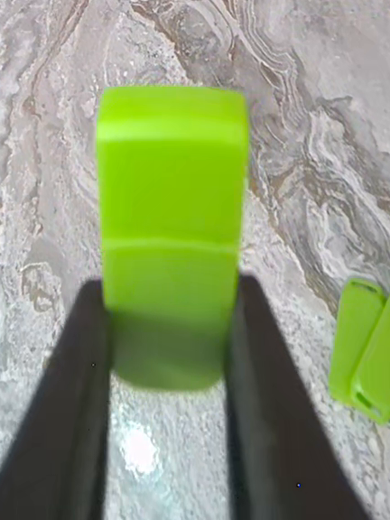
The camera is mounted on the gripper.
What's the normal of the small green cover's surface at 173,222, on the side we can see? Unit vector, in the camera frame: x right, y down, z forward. x=-0.03, y=0.80, z=-0.60
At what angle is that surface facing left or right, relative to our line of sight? 5° left
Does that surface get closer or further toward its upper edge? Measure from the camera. Closer
